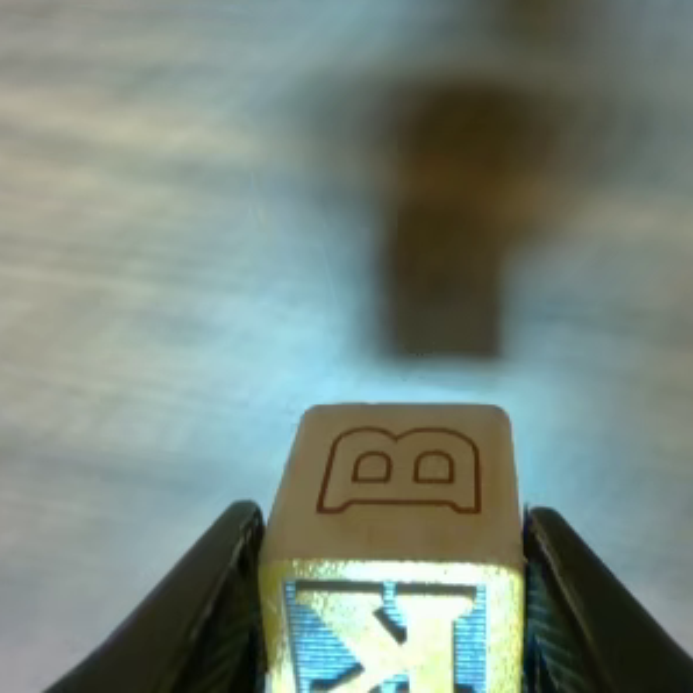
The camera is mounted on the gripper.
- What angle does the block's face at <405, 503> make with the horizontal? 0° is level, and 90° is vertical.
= 88°
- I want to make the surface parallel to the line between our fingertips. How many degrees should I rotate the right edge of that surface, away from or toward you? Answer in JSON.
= {"turn": "away", "degrees": 3}
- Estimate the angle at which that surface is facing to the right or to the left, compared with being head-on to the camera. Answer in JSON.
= {"direction": "left", "degrees": 3}
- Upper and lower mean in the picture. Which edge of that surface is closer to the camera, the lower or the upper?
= lower
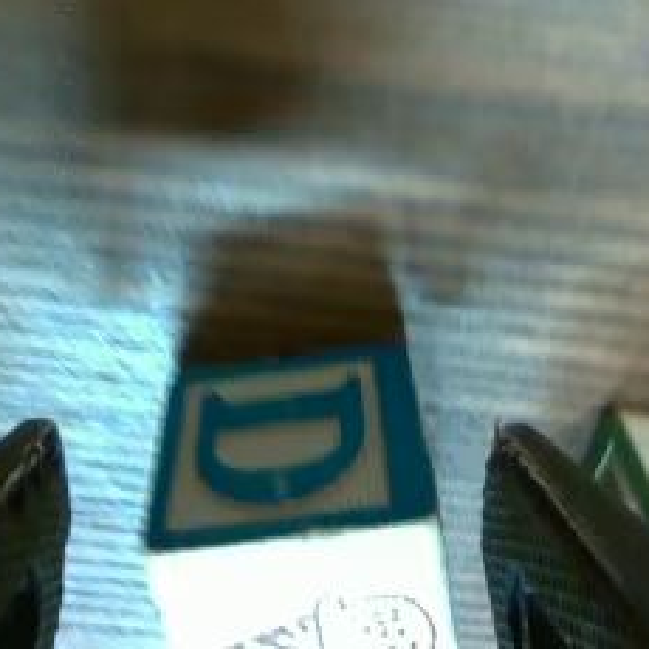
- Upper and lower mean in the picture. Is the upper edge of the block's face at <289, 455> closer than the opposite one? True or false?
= false
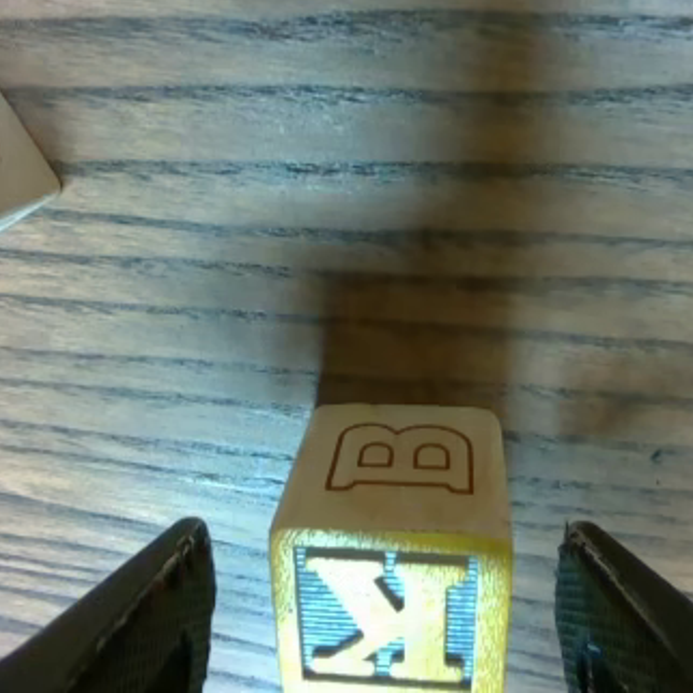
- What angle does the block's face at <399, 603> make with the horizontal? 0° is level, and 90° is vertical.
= 5°
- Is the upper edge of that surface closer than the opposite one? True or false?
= true
